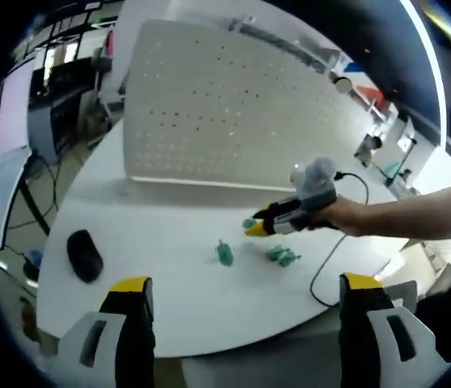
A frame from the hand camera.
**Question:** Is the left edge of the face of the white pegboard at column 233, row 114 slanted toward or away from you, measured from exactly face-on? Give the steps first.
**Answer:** Normal (right, down, forward): [0.21, 0.68, -0.70]
Result: toward

